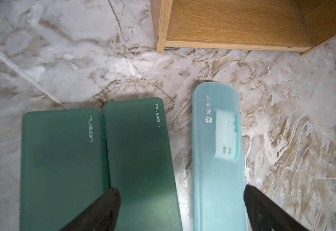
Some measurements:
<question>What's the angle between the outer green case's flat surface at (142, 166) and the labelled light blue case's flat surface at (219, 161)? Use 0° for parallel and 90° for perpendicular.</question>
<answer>1°</answer>
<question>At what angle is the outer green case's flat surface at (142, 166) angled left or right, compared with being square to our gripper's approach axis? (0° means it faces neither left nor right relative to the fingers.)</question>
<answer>Right by 18°</answer>
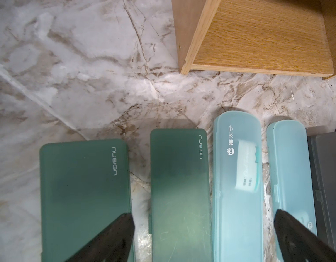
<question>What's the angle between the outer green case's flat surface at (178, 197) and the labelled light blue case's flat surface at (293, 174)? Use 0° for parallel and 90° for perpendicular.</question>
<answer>2°</answer>
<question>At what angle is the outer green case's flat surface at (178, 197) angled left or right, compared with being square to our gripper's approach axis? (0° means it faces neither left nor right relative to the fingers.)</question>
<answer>Right by 24°</answer>
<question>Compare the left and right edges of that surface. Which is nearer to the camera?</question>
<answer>The left edge</answer>
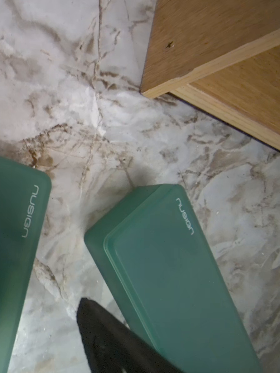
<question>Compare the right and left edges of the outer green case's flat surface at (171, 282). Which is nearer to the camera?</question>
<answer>The left edge</answer>
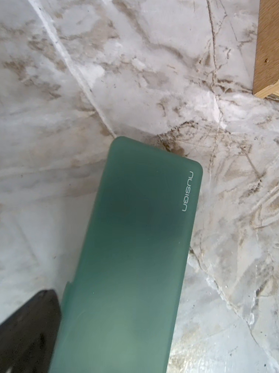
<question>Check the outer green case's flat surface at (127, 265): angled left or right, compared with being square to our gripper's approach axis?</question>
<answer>Right</answer>
